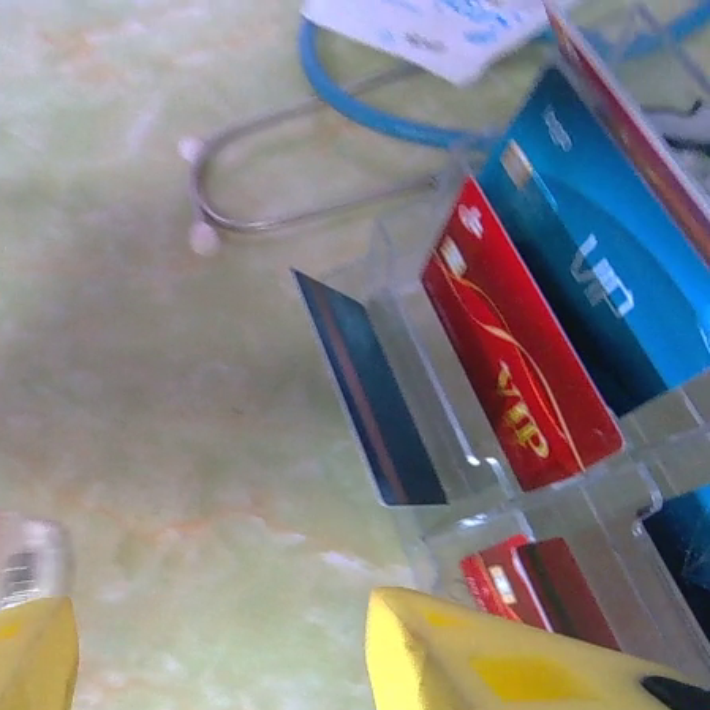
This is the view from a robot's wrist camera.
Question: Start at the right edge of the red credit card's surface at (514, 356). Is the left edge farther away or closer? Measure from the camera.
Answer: farther away

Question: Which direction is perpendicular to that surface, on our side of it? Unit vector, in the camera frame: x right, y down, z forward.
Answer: x=-0.91, y=0.24, z=-0.33

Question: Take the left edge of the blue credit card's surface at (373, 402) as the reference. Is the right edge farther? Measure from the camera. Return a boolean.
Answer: true

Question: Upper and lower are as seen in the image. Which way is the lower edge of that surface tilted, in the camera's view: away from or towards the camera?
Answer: towards

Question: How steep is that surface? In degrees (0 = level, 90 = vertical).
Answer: 66 deg

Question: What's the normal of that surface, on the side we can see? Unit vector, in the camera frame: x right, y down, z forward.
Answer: x=0.82, y=-0.47, z=-0.33

